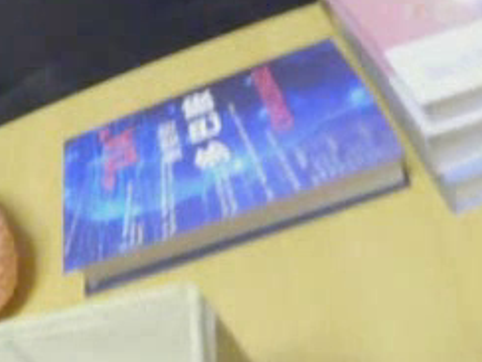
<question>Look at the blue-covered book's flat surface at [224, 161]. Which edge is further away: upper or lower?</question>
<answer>upper</answer>
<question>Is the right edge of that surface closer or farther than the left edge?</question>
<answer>closer</answer>
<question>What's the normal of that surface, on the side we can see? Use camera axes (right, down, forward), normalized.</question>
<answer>[-0.32, -0.64, -0.70]</answer>
